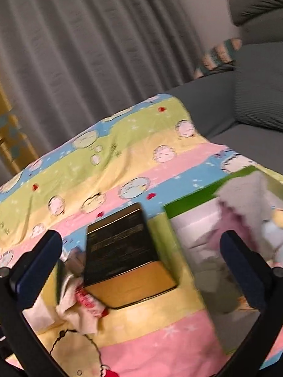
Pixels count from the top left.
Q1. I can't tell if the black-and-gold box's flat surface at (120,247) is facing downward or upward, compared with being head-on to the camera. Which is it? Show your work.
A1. Normal (right, down, forward): [-0.42, -0.77, -0.49]
Result: up

